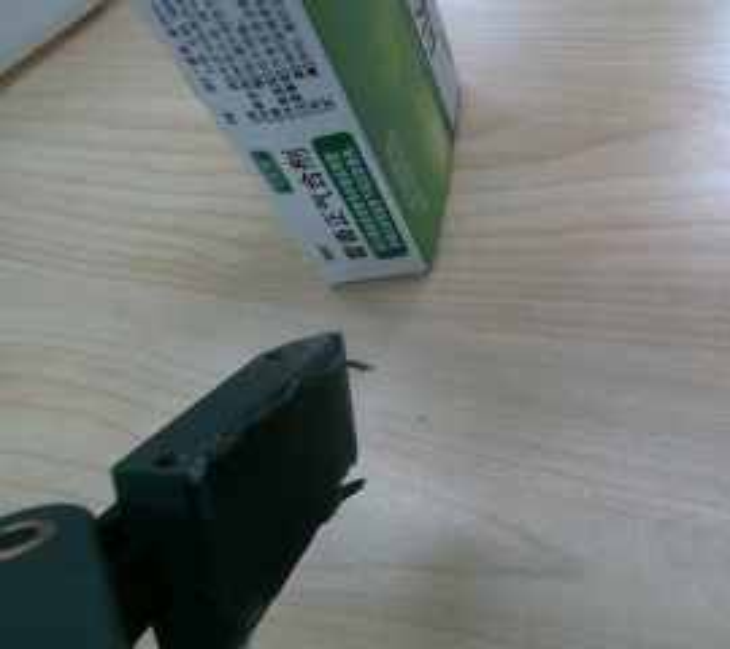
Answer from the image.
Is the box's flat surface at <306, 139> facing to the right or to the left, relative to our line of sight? to the left
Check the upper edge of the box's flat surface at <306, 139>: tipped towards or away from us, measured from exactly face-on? towards us
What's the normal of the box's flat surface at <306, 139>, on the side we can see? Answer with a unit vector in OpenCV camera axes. (-0.12, 0.79, -0.60)
